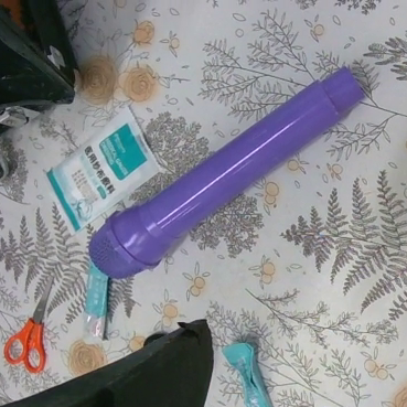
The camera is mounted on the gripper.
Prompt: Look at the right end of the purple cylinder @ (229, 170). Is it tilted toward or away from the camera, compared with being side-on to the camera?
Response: toward

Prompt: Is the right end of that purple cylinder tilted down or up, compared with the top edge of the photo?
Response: up

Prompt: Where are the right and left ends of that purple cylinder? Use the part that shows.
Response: (354, 77) and (99, 269)

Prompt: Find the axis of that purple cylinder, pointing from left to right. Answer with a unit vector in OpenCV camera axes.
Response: x=0.74, y=-0.57, z=-0.36

